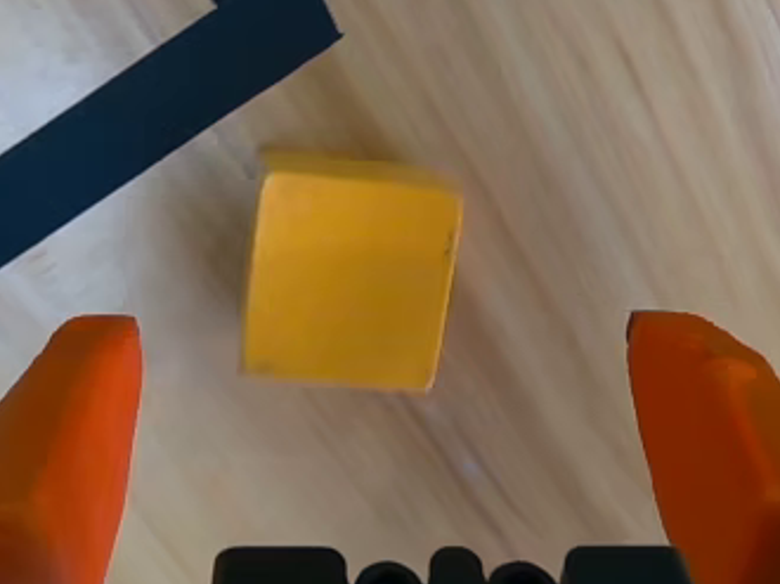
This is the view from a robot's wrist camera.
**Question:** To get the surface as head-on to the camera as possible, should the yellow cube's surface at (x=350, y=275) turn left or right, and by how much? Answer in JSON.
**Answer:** {"turn": "left", "degrees": 6}

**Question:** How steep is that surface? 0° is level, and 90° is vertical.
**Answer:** 2°.

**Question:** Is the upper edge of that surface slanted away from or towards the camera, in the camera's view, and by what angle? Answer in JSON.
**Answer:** {"direction": "towards", "degrees": 15}

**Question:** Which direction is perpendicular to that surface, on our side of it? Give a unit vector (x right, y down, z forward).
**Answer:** x=0.15, y=0.27, z=-0.95

